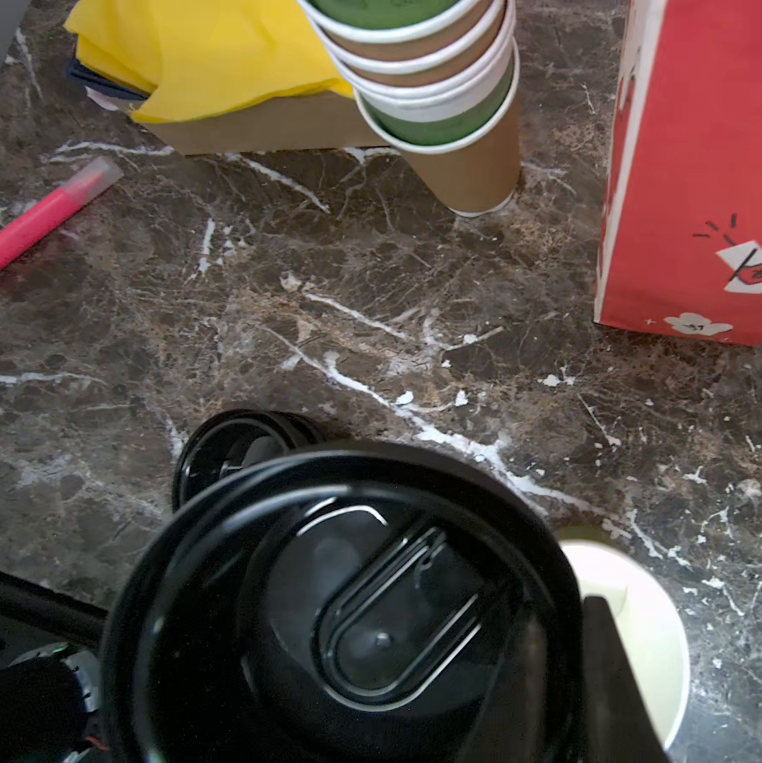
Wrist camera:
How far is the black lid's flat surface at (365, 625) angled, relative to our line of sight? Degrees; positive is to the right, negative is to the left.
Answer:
-26
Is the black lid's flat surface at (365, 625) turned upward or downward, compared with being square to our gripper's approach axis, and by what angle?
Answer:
upward by 22 degrees
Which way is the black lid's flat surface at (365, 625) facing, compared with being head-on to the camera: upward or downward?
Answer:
downward
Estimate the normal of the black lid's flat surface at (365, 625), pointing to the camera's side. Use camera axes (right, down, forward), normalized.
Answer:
[-0.40, 0.08, -0.91]
